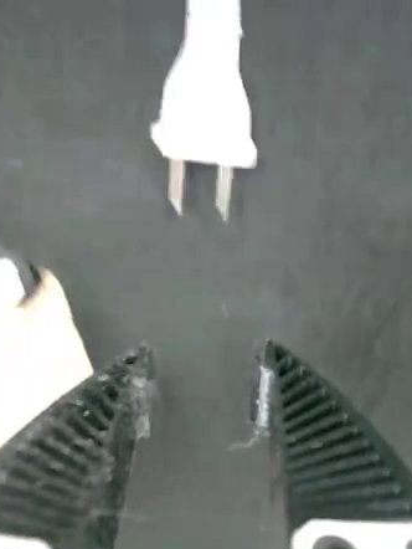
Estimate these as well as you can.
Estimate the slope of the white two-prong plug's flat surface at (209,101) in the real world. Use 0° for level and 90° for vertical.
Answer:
1 degree.
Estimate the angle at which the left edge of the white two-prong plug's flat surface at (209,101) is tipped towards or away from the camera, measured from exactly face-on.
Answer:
Towards by 2 degrees.
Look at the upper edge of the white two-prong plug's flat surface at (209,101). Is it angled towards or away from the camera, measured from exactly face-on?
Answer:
Towards.
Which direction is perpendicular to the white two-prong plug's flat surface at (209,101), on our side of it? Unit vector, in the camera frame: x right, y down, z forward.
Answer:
(0.03, 0.42, -0.91)
